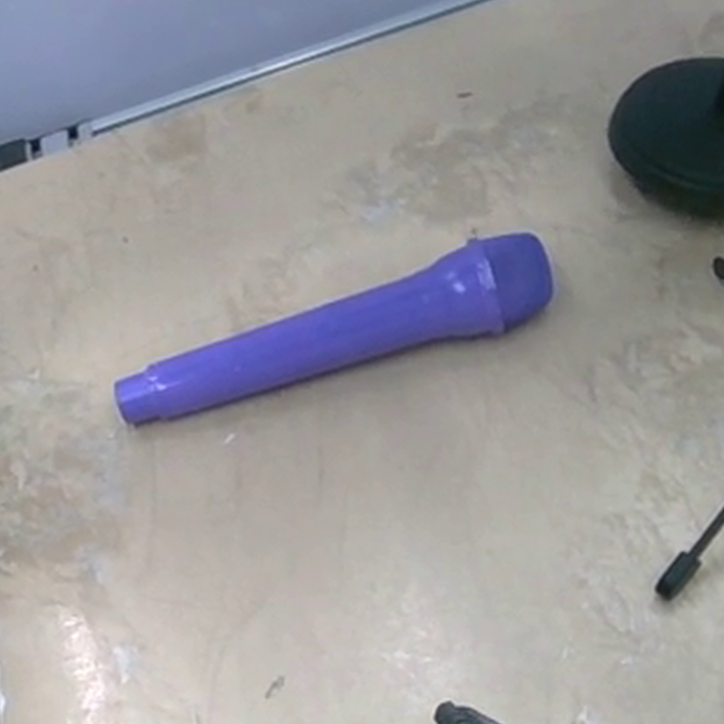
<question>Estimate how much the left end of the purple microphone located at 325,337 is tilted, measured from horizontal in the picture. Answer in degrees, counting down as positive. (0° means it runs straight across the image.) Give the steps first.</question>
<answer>Ends: left 117,405; right 549,265
Result: 18</answer>
